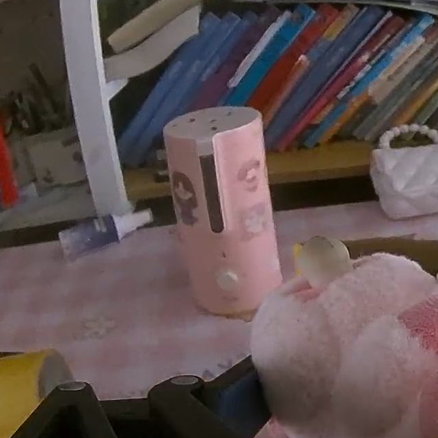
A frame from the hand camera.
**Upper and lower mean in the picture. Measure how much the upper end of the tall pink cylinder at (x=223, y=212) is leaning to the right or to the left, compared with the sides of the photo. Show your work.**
Ends: upper (x=211, y=108); lower (x=240, y=315)
Result: Left by 8°

